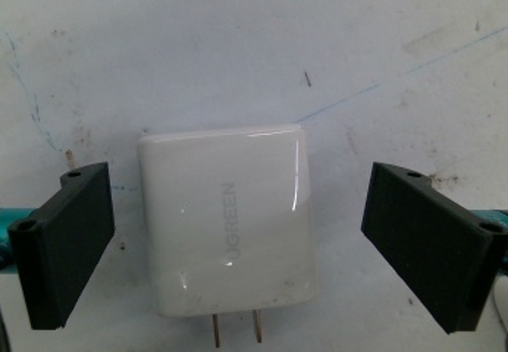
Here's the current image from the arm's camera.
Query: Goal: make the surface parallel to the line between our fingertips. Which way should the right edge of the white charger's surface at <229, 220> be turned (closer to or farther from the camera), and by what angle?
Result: turn it 1° closer to the camera
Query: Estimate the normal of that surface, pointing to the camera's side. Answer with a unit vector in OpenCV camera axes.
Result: (0.16, 0.00, -0.99)
